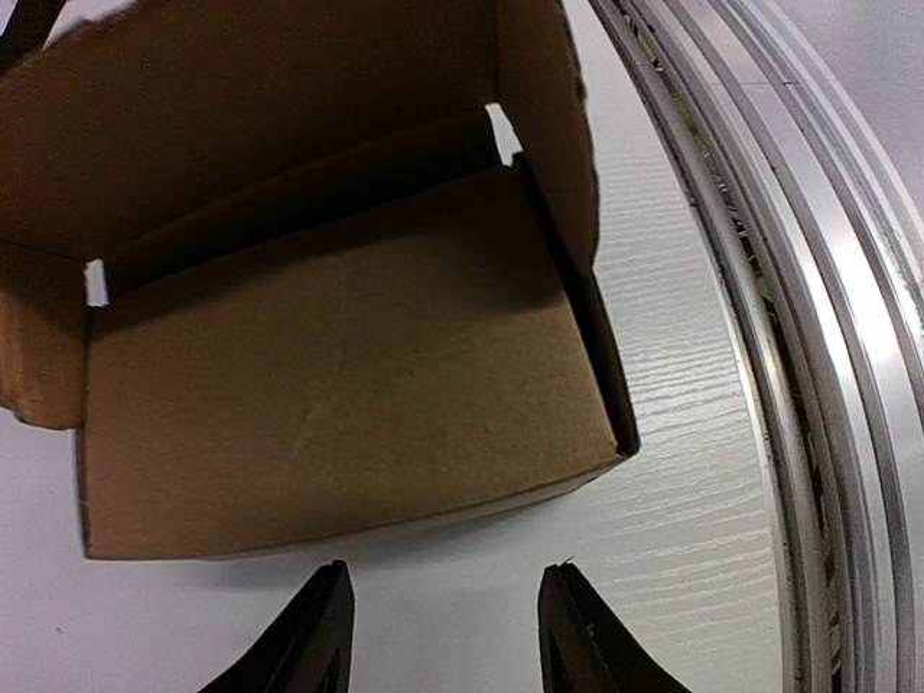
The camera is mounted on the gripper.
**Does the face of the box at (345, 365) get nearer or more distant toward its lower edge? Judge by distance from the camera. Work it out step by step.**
Normal (right, down, forward): [-0.15, -0.36, -0.92]
Result: Nearer

